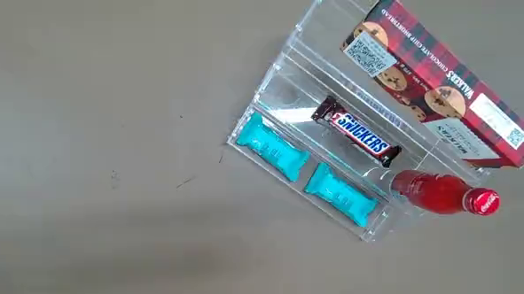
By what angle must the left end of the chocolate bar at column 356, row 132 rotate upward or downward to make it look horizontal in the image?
Turn it 36 deg downward

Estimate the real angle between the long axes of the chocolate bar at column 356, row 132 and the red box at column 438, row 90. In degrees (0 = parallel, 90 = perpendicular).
5 deg

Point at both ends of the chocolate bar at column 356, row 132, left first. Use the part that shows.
column 319, row 105 and column 394, row 160

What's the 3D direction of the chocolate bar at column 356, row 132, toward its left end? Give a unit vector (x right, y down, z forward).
(-0.82, -0.57, -0.01)

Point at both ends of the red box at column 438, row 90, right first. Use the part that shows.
column 520, row 166 and column 362, row 19

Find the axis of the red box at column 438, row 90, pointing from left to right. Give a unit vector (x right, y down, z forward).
(0.77, 0.64, 0.02)

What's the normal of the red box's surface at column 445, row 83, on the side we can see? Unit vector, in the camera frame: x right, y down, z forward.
(0.06, -0.03, -1.00)

